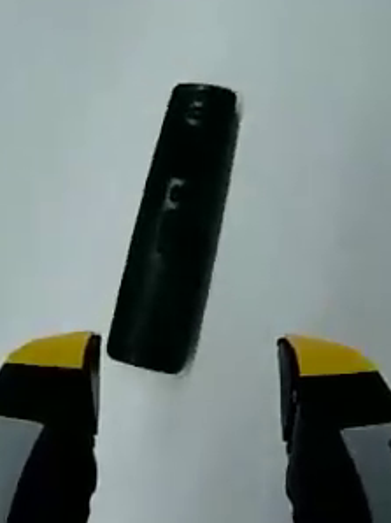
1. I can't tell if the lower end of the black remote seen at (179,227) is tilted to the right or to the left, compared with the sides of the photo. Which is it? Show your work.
Ends: lower (146,368); upper (211,84)
Result: left
